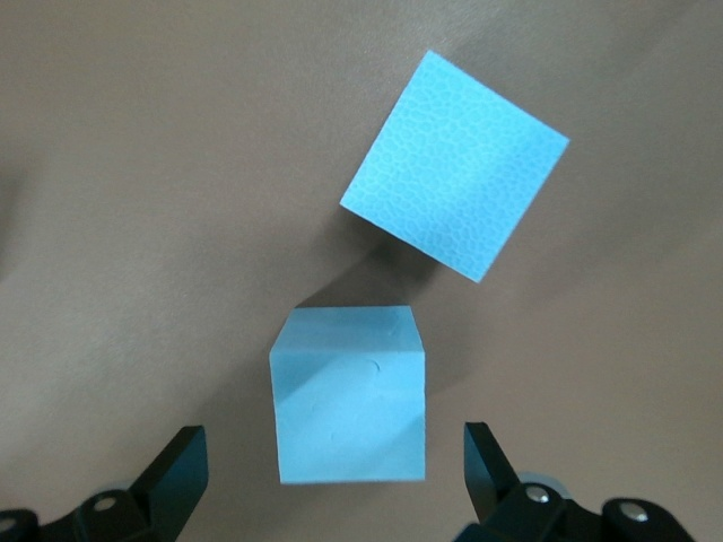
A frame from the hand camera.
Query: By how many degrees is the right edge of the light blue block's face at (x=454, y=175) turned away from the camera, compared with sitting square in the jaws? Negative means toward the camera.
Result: 1
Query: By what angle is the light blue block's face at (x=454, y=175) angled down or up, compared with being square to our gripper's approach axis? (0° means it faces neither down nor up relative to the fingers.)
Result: Down by 6°
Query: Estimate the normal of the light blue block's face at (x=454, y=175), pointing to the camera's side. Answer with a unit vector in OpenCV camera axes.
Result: (0.01, 0.21, -0.98)
